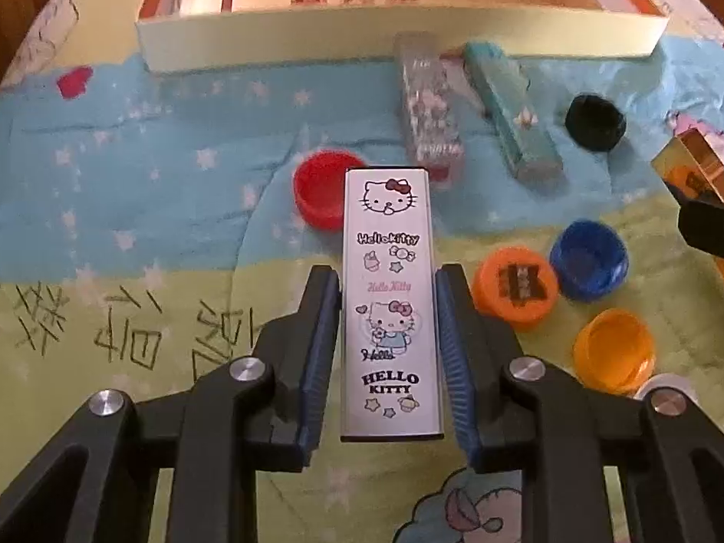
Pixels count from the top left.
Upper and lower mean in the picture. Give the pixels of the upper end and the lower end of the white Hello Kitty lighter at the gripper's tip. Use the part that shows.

(383, 167) and (389, 440)

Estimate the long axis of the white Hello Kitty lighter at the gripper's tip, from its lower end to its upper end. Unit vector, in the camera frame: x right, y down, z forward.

(0.01, -0.89, 0.45)

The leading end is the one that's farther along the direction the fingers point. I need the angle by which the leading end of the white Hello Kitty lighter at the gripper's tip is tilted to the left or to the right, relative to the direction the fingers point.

1 degree left

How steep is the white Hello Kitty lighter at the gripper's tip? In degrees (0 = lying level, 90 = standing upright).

2 degrees

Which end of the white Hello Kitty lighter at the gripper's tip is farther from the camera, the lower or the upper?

upper

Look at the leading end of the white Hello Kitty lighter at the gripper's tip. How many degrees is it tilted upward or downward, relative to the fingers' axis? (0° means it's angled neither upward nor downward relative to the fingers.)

34 degrees up

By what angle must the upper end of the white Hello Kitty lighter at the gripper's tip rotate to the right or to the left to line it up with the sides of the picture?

turn it 1 degree right

